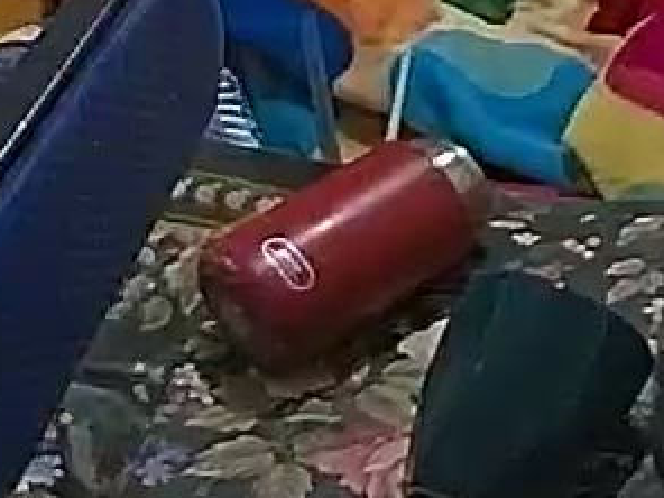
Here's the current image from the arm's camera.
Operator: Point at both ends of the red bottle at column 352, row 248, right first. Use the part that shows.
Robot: column 481, row 166 and column 223, row 327
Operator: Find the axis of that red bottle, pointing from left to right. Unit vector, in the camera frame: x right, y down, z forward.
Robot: [0.76, -0.49, 0.43]
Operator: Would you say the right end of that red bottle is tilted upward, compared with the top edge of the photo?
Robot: Yep.
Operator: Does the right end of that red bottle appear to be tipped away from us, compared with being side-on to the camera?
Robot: Yep.
